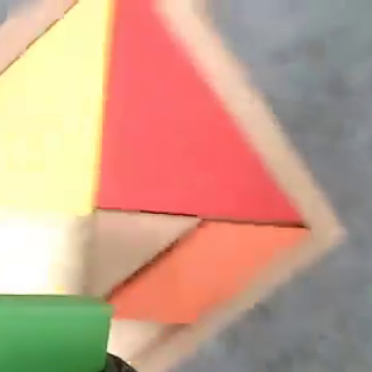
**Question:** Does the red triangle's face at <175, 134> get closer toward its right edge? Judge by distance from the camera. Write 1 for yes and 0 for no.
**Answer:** 0

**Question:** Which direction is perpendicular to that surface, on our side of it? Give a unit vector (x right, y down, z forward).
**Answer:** [0.36, 0.16, -0.92]

